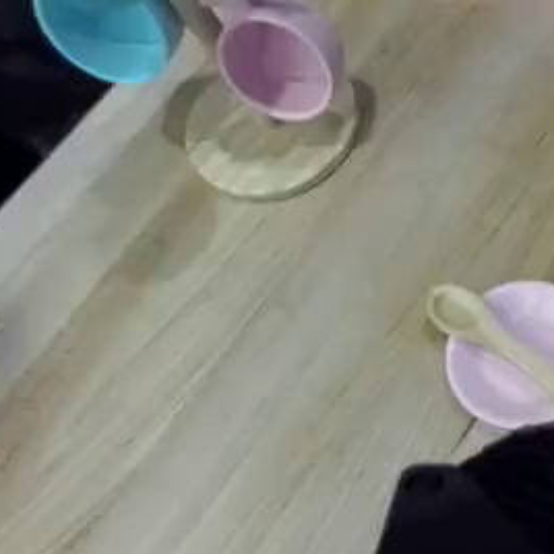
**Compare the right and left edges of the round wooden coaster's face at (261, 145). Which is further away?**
Left

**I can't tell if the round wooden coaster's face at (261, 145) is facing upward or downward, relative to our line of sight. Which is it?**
Up

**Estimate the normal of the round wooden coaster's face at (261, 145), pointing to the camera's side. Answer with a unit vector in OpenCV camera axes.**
x=-0.42, y=-0.44, z=-0.79

